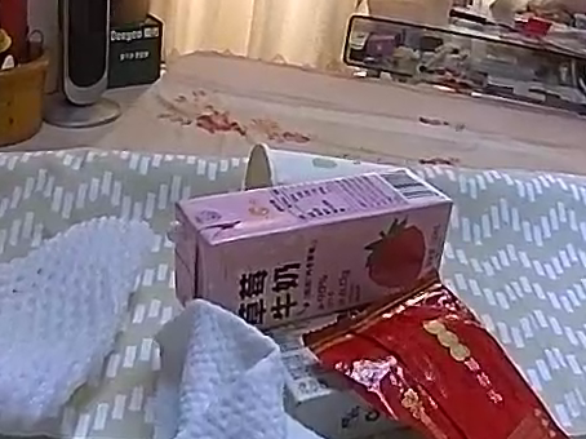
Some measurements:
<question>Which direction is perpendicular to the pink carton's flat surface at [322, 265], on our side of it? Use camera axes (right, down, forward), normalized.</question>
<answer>x=0.47, y=0.38, z=-0.80</answer>
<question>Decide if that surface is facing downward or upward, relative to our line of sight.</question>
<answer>down</answer>
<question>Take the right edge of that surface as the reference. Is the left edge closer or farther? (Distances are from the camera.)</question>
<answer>closer</answer>
